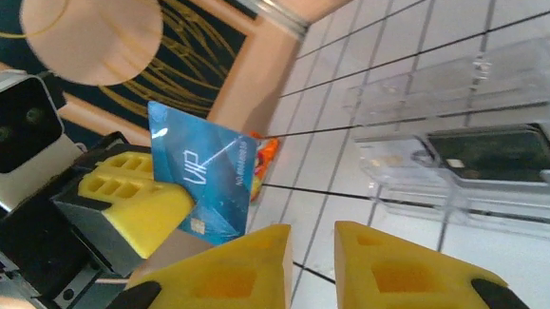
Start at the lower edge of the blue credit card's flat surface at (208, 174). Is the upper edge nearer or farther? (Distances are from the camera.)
Nearer
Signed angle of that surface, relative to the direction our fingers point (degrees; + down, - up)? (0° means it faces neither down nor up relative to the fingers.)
3
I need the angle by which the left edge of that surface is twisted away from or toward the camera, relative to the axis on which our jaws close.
17° away from the camera
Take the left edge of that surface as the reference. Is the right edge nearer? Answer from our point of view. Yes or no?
Yes
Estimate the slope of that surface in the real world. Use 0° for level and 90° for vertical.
69°
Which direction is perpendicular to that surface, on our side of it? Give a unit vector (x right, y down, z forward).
x=-0.36, y=0.58, z=-0.73
